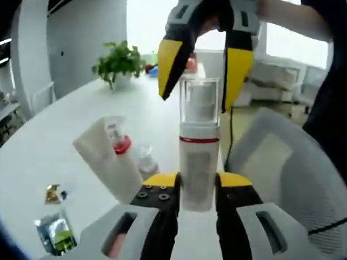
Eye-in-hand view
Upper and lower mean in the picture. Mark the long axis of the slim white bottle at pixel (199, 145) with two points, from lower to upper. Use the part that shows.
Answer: (195, 211) and (202, 78)
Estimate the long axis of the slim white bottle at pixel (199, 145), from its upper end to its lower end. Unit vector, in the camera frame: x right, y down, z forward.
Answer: x=0.00, y=0.96, z=0.28
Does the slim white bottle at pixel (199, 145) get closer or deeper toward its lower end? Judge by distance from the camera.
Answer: Deeper
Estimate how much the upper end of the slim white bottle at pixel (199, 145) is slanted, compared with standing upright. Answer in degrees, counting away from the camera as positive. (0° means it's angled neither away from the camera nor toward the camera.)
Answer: 18
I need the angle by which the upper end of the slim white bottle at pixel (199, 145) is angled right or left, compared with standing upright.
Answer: 0 degrees
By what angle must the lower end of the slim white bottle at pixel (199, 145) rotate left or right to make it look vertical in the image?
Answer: Turn it right by 3 degrees
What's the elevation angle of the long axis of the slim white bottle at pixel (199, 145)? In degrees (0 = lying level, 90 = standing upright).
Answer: 72 degrees
